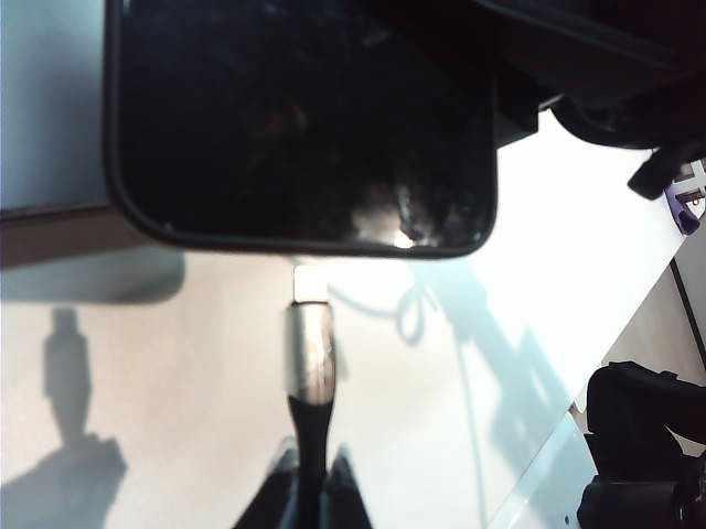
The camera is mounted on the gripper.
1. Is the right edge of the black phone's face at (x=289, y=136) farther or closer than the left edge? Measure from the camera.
farther
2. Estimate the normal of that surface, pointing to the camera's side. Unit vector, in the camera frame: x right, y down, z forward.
x=0.44, y=-0.06, z=-0.90
